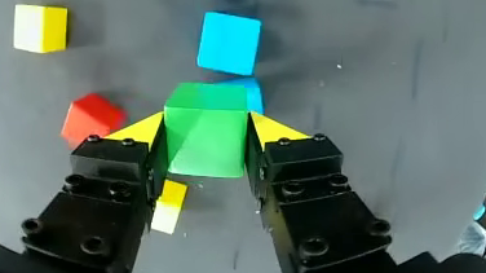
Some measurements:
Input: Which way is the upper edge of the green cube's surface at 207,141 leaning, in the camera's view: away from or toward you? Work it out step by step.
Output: Normal (right, down, forward): (0.02, 0.47, -0.88)
Result: toward me
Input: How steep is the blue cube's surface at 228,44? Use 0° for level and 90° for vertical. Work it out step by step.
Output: Normal (right, down, forward): (0.05, 0.43, -0.90)
Up: (0.04, 0.43, -0.90)
Result: 1 deg
